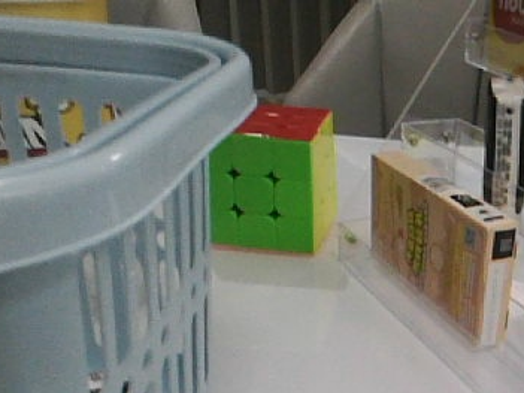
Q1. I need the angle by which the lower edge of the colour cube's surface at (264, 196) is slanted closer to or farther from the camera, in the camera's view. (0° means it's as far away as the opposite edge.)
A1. farther from the camera by 23 degrees

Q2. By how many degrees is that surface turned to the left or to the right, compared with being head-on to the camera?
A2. to the left by 14 degrees

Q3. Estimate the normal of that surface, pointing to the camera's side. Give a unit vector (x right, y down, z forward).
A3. (-0.23, 0.38, -0.90)

